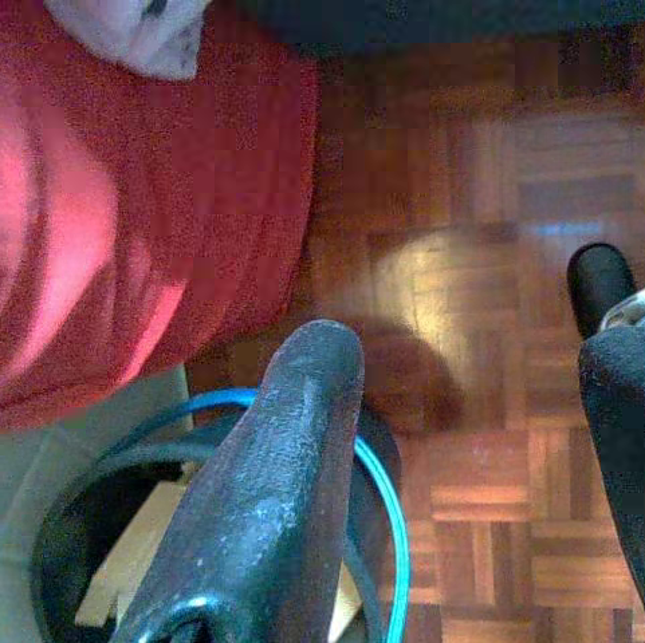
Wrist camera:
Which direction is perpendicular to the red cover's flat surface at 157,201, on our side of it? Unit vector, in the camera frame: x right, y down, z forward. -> [0.91, 0.15, -0.39]
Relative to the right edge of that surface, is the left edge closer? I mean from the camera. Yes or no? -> yes
